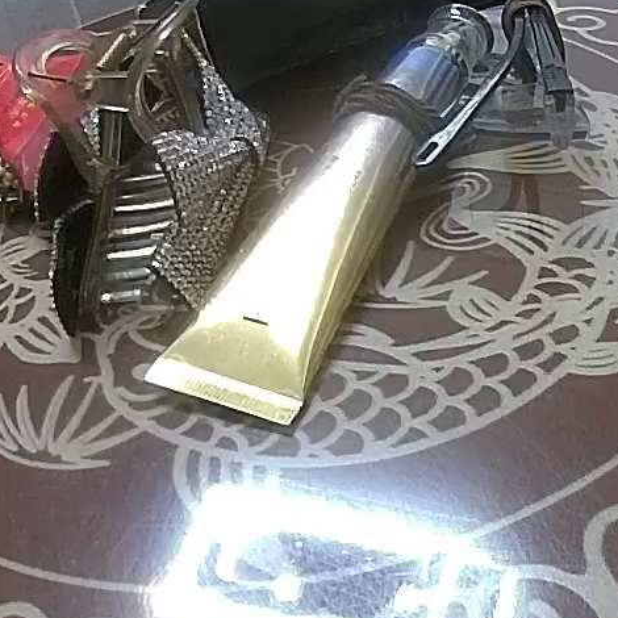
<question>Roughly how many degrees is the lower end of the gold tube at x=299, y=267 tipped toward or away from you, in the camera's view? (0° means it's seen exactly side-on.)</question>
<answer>33 degrees toward</answer>
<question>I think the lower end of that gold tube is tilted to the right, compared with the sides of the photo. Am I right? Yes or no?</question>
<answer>no</answer>
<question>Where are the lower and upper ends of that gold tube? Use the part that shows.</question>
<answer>x=211, y=419 and x=395, y=120</answer>
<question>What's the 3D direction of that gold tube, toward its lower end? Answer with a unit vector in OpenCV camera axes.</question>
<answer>[-0.43, 0.76, -0.49]</answer>
